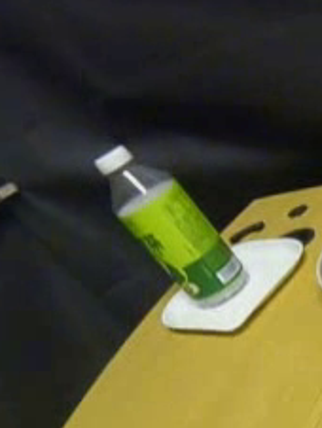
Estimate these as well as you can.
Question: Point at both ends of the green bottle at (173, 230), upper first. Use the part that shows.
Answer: (119, 166) and (227, 296)

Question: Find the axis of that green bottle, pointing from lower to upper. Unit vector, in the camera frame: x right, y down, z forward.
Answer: [-0.57, -0.80, -0.17]

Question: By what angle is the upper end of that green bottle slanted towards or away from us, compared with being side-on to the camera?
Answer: Towards by 12 deg.

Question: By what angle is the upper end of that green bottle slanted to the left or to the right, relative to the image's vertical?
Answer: Left by 40 deg.

